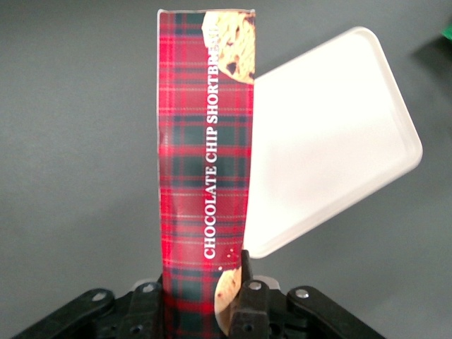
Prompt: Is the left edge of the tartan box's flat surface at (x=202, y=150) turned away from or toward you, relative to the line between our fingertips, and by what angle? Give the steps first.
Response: Normal (right, down, forward): x=-0.01, y=0.05, z=-1.00
Line between the fingertips: x=1.00, y=-0.01, z=0.00
Result: 0°.

